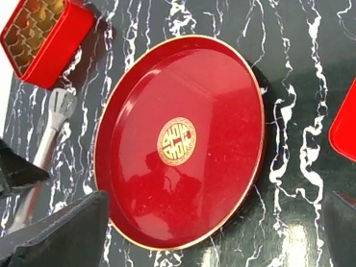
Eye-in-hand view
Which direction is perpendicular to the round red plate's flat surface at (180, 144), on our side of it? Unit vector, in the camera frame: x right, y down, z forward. x=-0.64, y=-0.23, z=-0.73
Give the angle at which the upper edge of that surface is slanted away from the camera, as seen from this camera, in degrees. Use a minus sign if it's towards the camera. 15
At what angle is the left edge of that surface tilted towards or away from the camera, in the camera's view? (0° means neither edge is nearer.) 40° away
